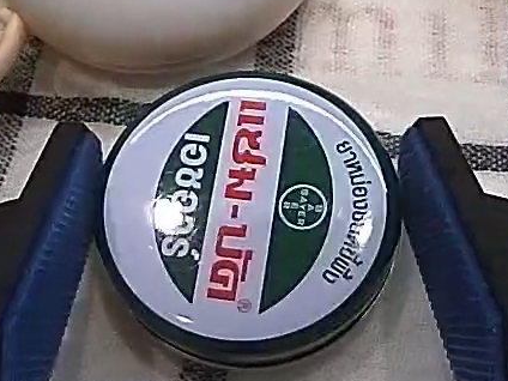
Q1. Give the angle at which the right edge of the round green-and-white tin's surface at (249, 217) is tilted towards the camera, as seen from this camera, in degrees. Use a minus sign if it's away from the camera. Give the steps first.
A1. Normal (right, down, forward): x=-0.06, y=-0.34, z=-0.94
Result: 4

